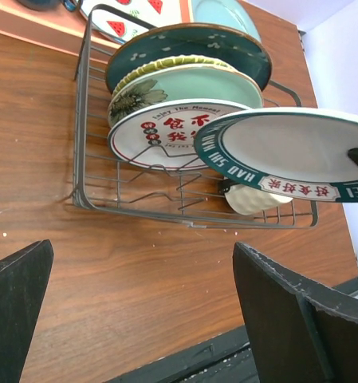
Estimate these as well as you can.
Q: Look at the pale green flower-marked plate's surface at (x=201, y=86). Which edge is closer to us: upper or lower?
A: Upper
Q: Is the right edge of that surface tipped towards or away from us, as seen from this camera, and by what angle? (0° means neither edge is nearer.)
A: Away by 3°
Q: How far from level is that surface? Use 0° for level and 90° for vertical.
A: 89°
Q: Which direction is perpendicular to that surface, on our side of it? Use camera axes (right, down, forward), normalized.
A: (-0.01, 0.96, -0.29)
